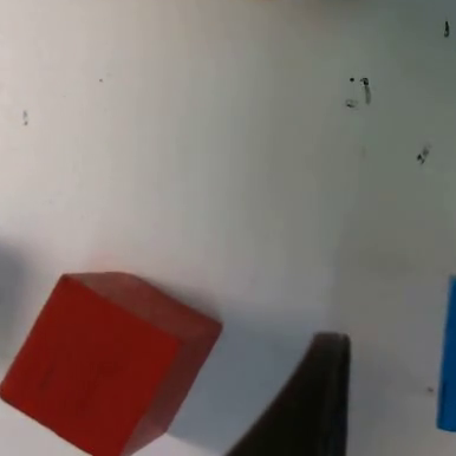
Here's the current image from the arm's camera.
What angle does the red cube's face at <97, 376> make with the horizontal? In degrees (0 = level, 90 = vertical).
0°.
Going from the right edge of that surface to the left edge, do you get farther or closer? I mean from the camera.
Farther.
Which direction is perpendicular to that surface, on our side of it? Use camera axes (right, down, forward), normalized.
[-0.27, -0.04, -0.96]
